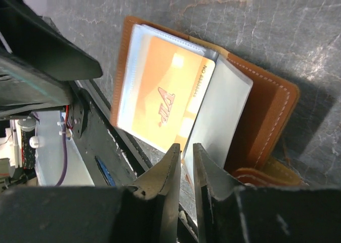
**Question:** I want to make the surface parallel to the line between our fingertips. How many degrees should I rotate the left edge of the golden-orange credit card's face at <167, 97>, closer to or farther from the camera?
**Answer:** turn it 26° closer to the camera

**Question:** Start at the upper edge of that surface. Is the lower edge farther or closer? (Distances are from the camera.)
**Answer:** farther

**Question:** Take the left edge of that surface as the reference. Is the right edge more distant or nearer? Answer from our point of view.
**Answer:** nearer

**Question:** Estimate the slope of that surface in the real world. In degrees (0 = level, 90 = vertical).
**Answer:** 22°

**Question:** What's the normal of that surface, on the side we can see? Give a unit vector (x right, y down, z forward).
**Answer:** x=-0.51, y=0.27, z=-0.82

